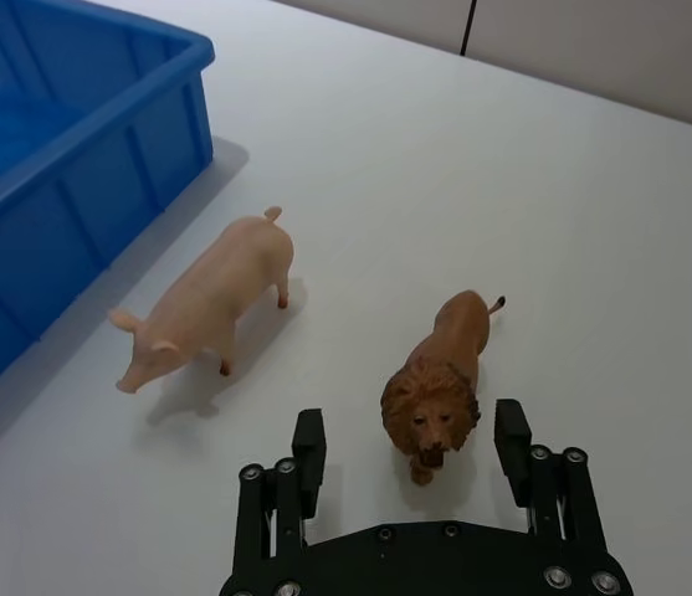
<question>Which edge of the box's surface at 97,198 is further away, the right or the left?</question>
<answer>the right edge</answer>
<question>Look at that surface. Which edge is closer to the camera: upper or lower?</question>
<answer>the upper edge</answer>
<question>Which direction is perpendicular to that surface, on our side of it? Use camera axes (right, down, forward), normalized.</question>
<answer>[0.93, 0.35, -0.12]</answer>
